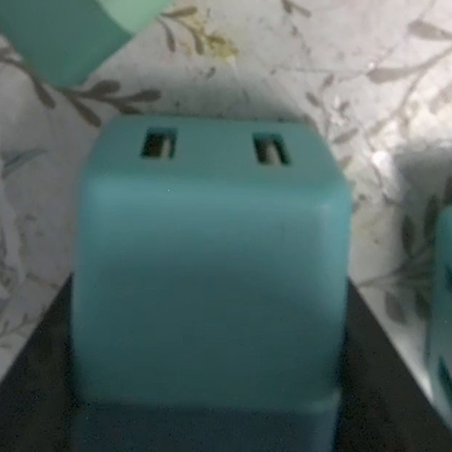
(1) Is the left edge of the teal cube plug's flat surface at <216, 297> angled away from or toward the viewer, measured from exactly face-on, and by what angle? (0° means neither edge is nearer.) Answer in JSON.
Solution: {"direction": "toward", "degrees": 1}
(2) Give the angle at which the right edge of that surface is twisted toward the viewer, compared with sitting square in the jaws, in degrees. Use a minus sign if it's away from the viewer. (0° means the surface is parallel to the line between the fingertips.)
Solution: 1
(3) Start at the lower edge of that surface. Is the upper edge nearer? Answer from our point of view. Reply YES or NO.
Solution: YES
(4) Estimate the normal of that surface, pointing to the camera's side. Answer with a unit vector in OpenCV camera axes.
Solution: [0.04, 0.46, -0.89]
